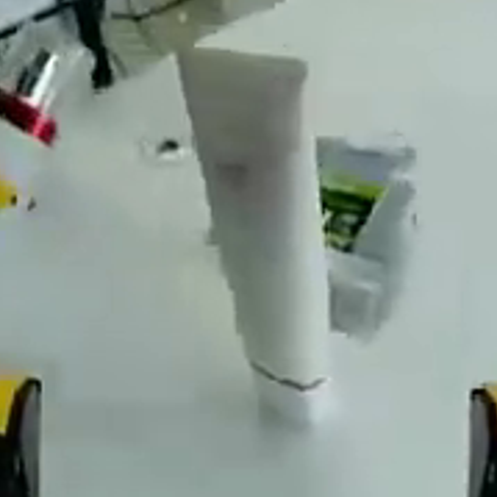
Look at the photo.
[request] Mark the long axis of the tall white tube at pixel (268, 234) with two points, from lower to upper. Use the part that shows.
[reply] (300, 425) and (236, 42)
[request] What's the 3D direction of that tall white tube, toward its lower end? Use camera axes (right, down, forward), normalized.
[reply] [0.15, 0.81, 0.56]
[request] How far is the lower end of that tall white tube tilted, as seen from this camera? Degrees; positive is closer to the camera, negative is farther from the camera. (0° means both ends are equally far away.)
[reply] -38
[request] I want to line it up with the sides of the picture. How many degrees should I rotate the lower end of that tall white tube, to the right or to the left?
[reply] Turn it to the left by 9 degrees
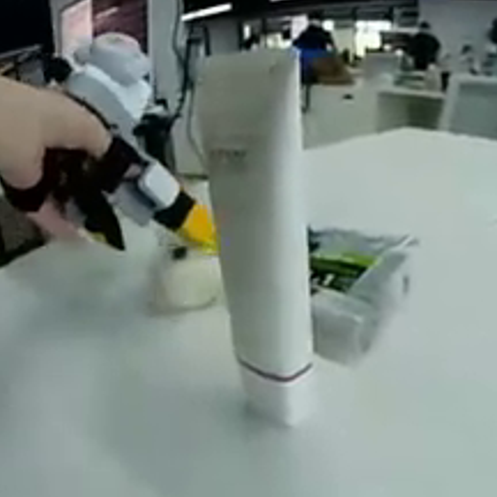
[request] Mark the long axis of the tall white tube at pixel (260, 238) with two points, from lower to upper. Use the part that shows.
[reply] (282, 425) and (242, 53)
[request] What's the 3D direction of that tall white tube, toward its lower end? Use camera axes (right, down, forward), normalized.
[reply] [0.12, 0.94, 0.32]
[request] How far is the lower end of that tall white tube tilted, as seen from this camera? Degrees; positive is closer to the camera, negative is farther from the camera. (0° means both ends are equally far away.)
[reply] -21
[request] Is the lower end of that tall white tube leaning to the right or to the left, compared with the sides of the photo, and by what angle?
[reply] To the right by 6 degrees
